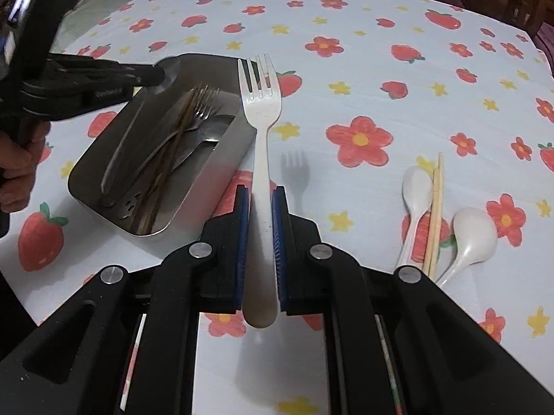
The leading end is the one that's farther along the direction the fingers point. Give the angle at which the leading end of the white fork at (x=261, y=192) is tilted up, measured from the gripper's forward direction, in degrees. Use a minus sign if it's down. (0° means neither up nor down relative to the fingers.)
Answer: 28
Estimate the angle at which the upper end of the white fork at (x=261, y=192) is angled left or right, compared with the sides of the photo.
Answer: 0 deg.
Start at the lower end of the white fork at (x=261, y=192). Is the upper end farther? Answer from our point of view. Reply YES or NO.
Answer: YES
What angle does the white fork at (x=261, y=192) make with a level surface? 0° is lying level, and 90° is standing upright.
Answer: 4 deg.
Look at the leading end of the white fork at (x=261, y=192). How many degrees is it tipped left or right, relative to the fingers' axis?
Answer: 0 deg.
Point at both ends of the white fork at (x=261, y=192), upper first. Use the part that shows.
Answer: (x=261, y=54) and (x=260, y=328)
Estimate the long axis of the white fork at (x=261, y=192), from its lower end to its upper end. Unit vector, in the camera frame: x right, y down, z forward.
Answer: x=-0.03, y=-0.86, z=0.51
